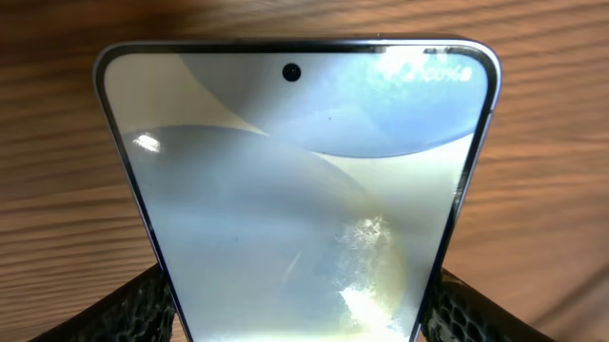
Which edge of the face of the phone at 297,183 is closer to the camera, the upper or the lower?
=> The upper edge
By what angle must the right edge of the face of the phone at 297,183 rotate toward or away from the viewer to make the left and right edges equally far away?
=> Turn it 3° away from the viewer
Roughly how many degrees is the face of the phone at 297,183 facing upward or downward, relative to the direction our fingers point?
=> 4° downward
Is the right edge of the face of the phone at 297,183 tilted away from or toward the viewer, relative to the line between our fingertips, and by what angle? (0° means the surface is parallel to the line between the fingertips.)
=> 1° toward the viewer
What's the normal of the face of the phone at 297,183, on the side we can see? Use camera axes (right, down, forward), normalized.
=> x=-0.03, y=0.51, z=-0.86
